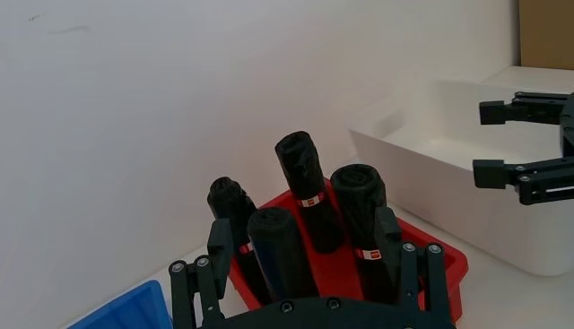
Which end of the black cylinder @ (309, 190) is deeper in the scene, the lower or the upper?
The lower end.

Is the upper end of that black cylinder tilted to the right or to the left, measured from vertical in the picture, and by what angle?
20° to the left.

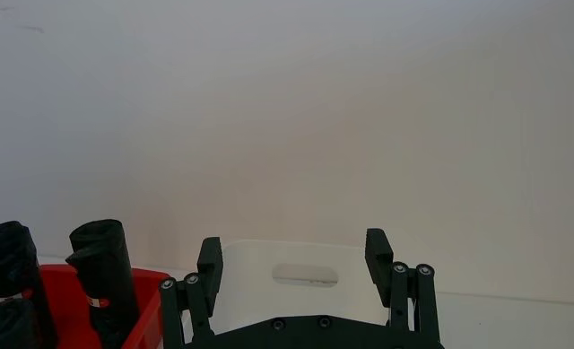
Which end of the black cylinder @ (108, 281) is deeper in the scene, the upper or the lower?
The lower end.

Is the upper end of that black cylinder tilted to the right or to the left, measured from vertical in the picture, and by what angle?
11° to the left.

